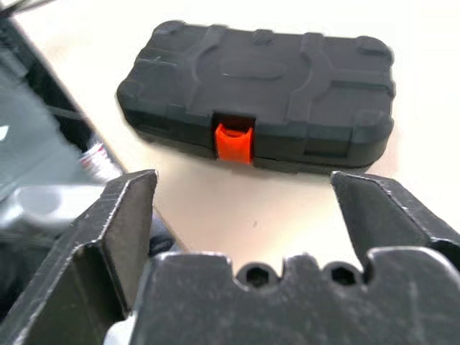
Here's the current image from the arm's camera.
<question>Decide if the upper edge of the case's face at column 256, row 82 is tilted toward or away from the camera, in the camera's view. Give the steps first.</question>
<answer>Normal (right, down, forward): (-0.09, -0.55, -0.83)
Result: Away.</answer>
